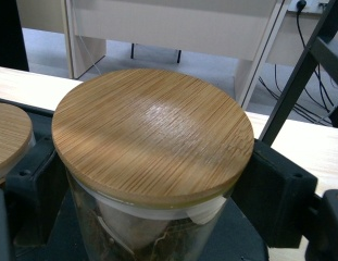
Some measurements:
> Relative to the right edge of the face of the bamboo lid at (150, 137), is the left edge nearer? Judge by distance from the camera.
yes
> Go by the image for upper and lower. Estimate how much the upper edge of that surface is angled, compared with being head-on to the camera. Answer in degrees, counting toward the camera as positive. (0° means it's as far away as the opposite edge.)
-48
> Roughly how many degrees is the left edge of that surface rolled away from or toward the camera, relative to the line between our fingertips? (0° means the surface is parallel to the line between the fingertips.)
toward by 2 deg
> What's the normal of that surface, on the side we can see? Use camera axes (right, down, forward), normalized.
(0.17, -0.76, -0.63)
